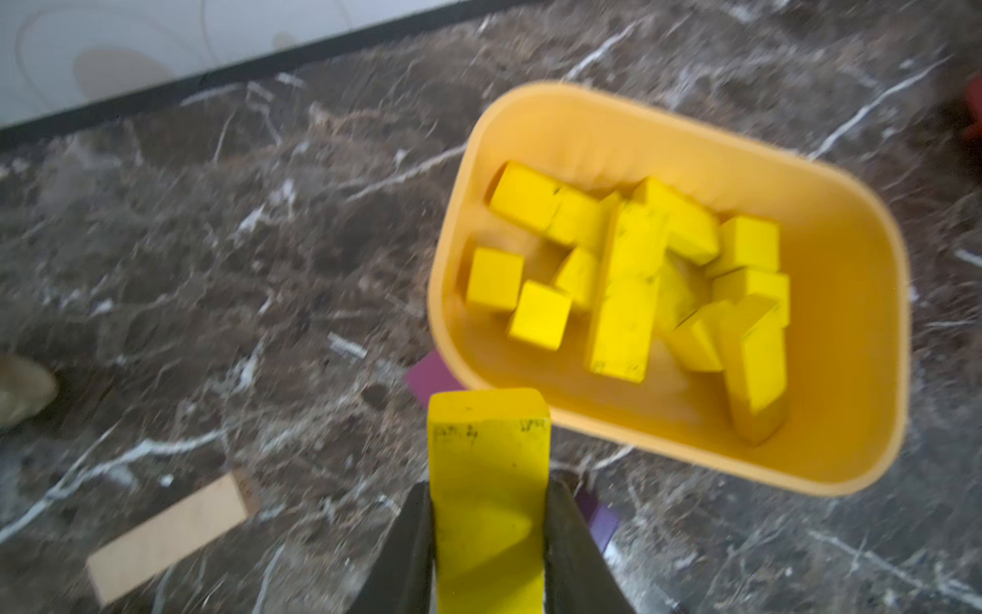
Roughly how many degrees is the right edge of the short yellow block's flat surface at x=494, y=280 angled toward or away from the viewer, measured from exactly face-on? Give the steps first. Normal (right, down, forward): [0.11, -0.14, -0.98]
Result: 7 deg away
